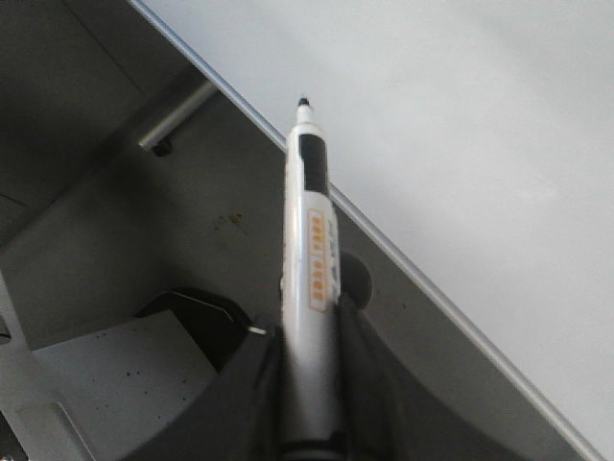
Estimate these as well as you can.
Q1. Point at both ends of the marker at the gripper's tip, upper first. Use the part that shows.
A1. (305, 98) and (314, 460)

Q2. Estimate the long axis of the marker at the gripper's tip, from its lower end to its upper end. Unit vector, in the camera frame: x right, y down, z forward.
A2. x=-0.01, y=-0.70, z=0.71

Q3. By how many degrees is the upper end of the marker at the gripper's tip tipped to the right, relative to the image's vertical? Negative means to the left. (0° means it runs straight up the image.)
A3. -1

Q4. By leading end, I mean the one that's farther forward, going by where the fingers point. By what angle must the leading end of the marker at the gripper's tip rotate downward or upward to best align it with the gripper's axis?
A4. turn it 23° downward

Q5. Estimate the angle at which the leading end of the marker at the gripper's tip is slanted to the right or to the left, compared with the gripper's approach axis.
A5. 0°

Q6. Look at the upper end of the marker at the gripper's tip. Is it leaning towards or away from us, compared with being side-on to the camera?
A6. away from us

